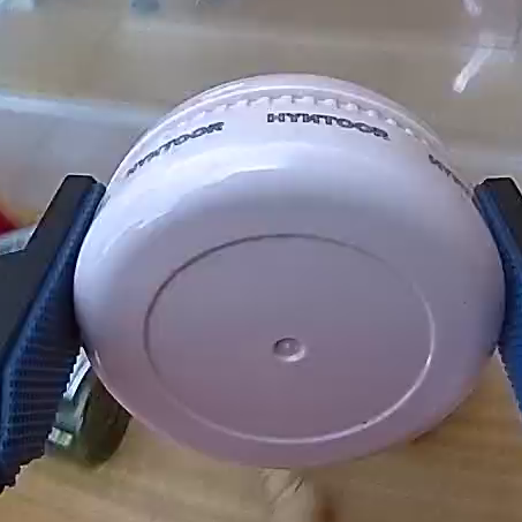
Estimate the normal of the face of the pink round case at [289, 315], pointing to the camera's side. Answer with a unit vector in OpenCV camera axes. [-0.04, 0.53, -0.85]
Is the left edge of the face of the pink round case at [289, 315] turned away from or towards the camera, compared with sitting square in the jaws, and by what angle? 1° away
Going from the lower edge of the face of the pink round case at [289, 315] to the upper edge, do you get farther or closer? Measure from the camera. Closer
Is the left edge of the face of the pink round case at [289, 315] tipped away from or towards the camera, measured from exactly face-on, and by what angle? 0°
